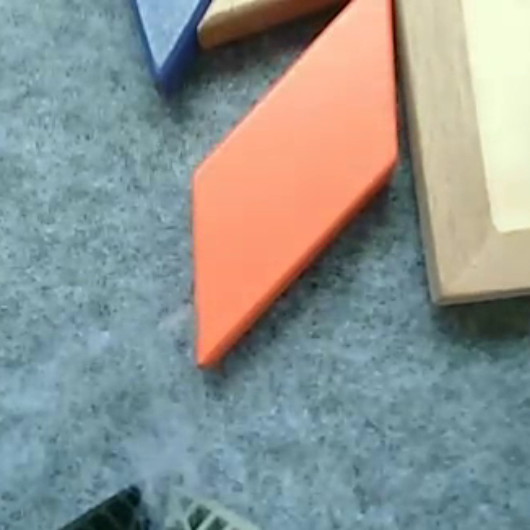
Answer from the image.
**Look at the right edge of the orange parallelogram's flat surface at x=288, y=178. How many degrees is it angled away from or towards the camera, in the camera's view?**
1° towards.

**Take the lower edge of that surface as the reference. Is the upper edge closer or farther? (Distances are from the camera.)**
Farther.

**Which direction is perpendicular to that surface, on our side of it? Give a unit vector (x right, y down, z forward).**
[-0.04, -0.23, -0.97]

